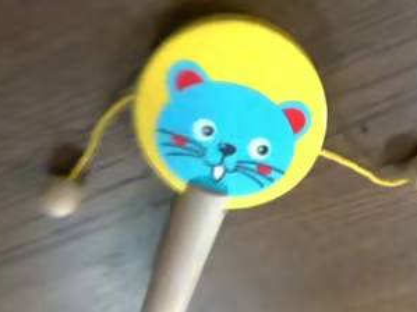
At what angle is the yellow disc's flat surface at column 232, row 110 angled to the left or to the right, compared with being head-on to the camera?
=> to the left by 2°
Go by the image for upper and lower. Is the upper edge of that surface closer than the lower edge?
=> yes
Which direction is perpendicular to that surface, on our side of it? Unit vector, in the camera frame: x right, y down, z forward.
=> [-0.08, 0.41, -0.91]
